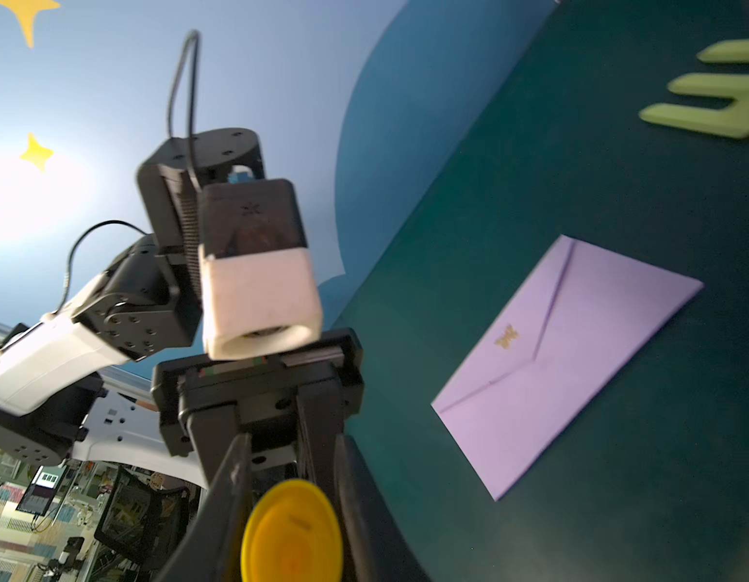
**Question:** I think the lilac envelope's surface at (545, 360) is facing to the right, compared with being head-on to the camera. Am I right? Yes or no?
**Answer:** no

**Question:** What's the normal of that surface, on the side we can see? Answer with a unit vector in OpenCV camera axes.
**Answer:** (-0.74, -0.42, -0.52)

